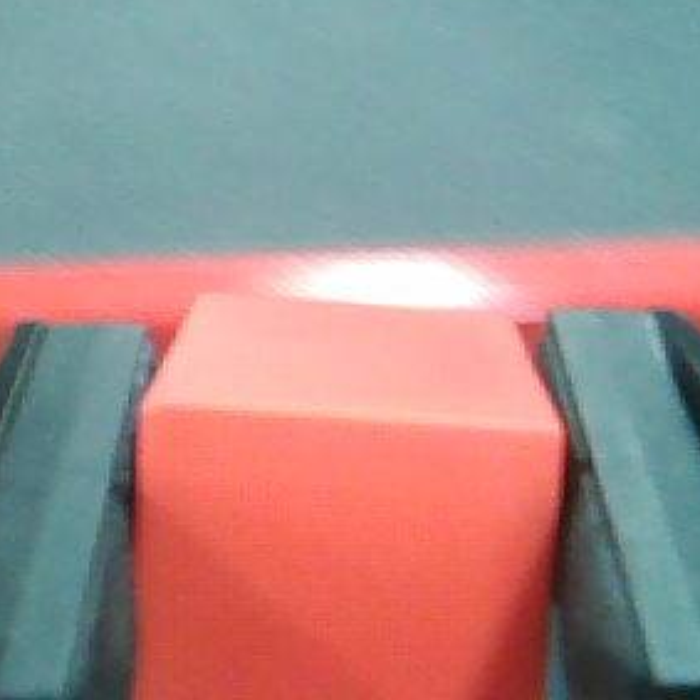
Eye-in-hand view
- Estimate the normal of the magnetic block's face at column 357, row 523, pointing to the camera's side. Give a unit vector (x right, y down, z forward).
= [-0.05, 0.40, -0.92]
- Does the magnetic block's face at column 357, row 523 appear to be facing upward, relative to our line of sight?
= no
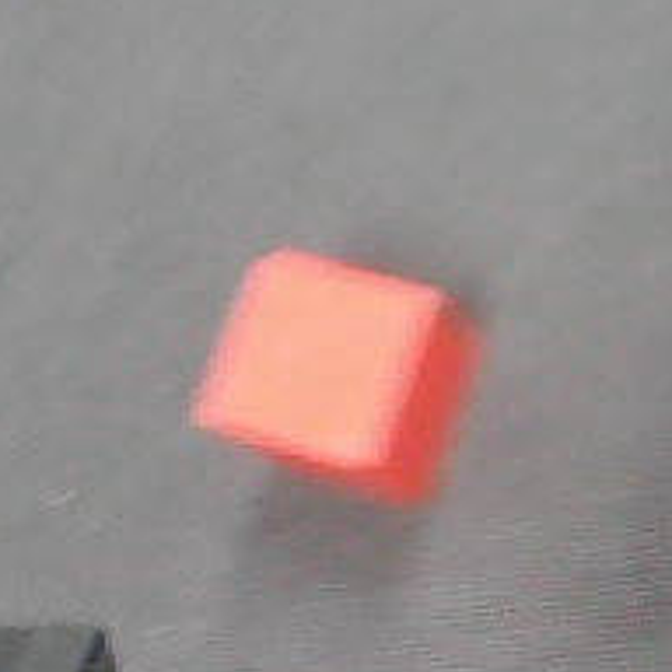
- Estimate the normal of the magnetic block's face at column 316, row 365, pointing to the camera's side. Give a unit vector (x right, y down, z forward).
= [-0.28, -0.35, -0.89]
